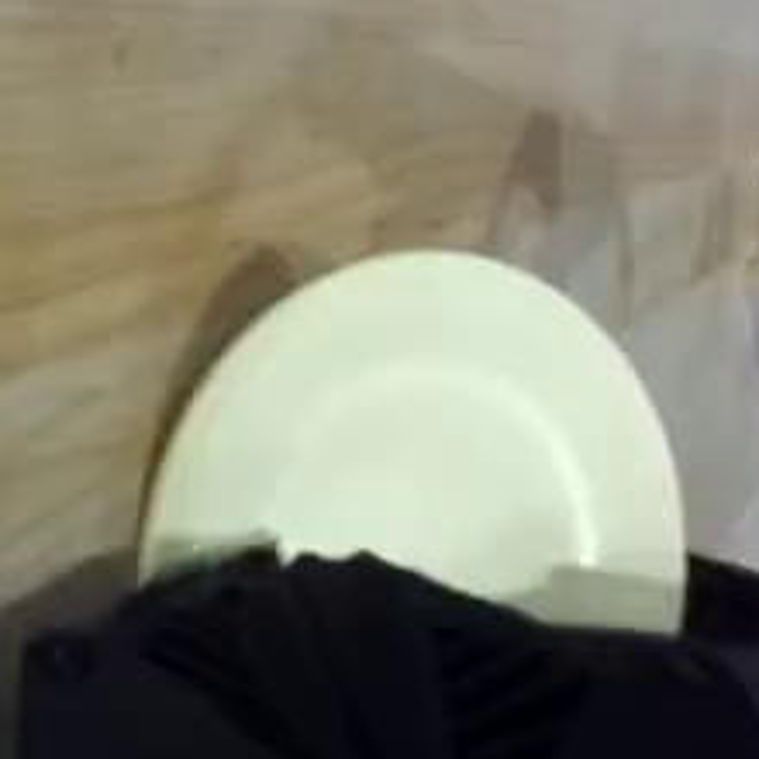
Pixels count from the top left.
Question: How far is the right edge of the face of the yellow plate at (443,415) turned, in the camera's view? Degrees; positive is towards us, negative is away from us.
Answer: -39

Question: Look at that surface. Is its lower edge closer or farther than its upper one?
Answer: Farther.

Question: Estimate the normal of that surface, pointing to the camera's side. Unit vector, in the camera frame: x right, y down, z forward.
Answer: [0.58, 0.11, -0.80]

